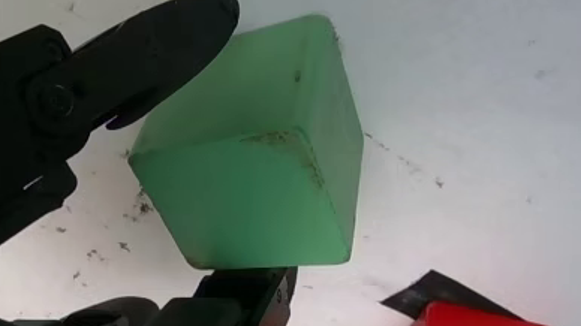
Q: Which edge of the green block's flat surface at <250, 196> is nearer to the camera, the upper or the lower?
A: The upper edge
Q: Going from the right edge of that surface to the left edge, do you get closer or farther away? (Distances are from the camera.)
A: Farther away
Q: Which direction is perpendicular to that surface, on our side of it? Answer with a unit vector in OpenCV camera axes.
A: x=-0.15, y=0.64, z=-0.75
